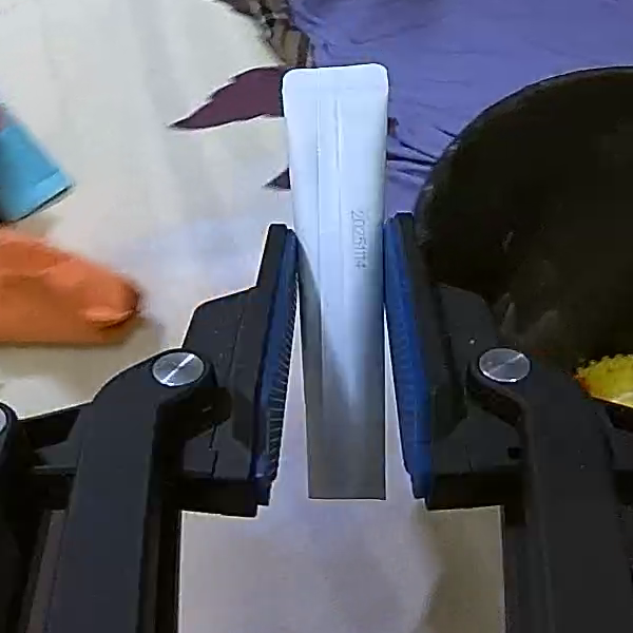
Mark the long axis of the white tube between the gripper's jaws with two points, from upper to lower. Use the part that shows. (340, 65) and (344, 499)
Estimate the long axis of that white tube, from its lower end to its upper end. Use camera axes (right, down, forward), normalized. [0.00, -1.00, 0.10]
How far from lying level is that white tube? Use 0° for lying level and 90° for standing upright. 23°
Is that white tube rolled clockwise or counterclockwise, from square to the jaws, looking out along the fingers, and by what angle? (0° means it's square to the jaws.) 0°
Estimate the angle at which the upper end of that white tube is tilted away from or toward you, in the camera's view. away by 10°
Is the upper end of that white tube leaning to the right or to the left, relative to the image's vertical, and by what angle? 0°
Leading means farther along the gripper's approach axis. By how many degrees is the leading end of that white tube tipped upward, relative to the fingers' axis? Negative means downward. 48
